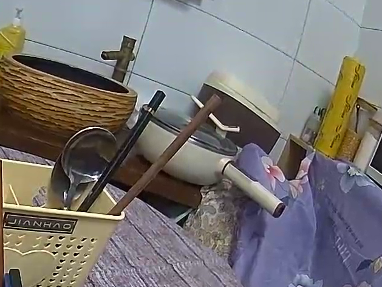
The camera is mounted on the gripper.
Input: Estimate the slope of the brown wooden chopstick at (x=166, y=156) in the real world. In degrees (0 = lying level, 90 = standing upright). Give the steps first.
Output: Ends: lower (x=111, y=215); upper (x=218, y=95)
Axis, upper to lower (right, down, forward): (-0.67, 0.73, -0.09)
Up: (0.41, -0.90, -0.18)
Result: 66 degrees.
